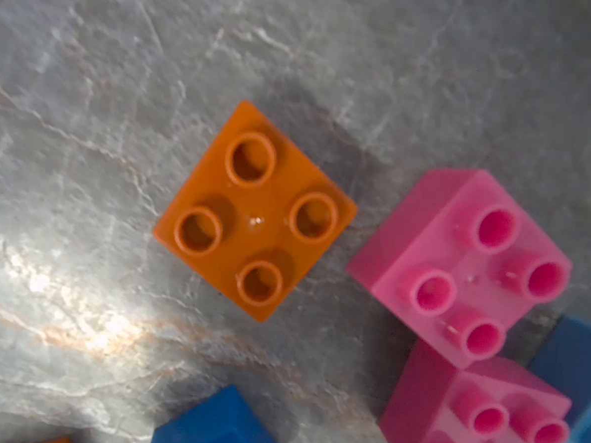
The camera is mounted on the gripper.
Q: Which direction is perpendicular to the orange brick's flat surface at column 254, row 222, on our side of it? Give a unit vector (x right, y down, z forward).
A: [0.22, 0.14, -0.96]
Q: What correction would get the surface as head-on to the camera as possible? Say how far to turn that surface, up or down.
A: turn it up by 8°
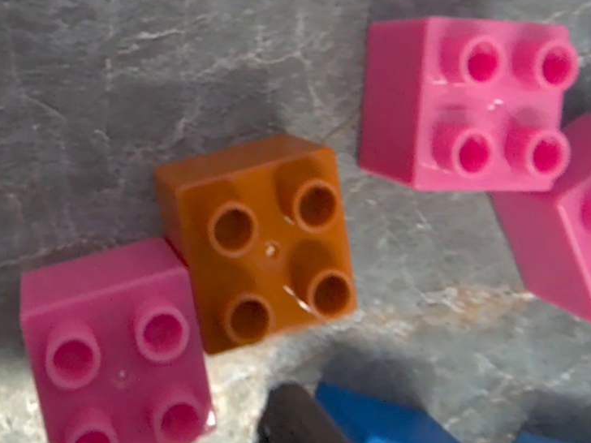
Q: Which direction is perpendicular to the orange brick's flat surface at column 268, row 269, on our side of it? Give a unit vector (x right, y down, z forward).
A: [0.48, 0.21, -0.85]
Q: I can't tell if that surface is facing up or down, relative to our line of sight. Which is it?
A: down
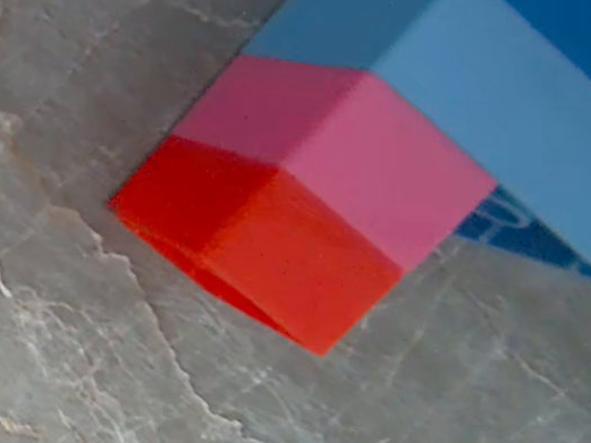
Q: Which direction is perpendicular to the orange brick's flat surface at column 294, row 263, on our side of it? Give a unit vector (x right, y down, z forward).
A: [0.60, 0.26, -0.76]
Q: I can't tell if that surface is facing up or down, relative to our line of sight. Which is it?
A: down
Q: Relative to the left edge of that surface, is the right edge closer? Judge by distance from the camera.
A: no
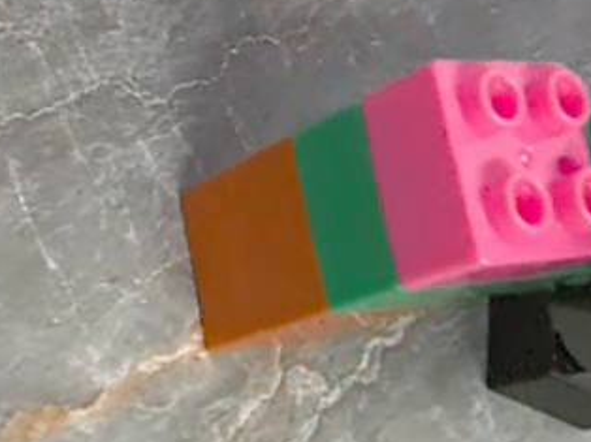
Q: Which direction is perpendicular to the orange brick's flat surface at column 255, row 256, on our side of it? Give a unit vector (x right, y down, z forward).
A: [-0.77, 0.09, -0.64]
